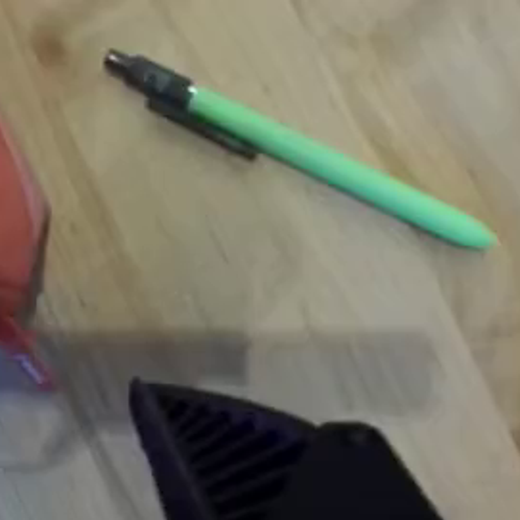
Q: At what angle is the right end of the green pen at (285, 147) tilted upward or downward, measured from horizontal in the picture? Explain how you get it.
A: Ends: right (496, 242); left (102, 65)
Result: 24 deg down.
